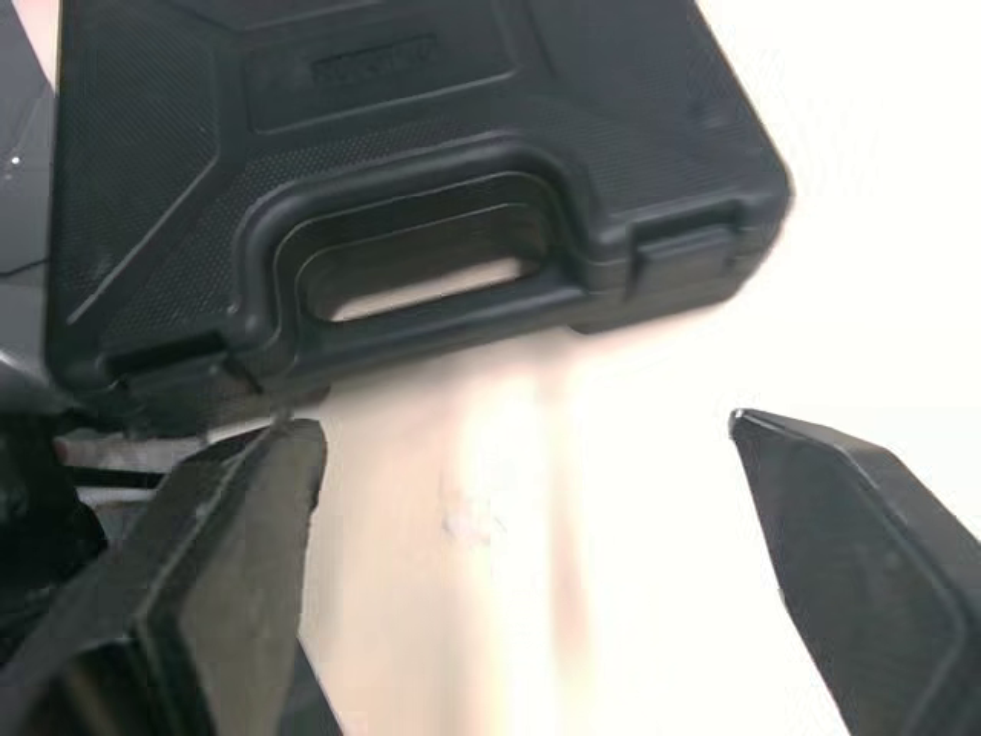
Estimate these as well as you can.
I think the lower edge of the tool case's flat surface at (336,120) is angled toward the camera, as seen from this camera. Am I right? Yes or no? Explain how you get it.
Normal (right, down, forward): [-0.06, -0.36, -0.93]
Result: Yes
